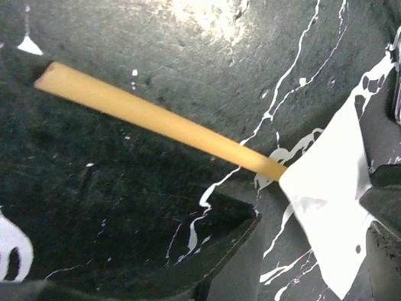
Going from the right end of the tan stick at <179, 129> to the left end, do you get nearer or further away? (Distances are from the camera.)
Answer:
Nearer
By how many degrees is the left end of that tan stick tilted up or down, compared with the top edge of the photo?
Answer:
Up by 23 degrees
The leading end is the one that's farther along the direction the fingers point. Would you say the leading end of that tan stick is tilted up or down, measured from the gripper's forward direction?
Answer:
Down
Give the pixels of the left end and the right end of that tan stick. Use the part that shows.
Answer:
<40, 70> and <284, 174>
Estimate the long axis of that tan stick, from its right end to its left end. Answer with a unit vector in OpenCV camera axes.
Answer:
x=-0.80, y=-0.32, z=-0.51
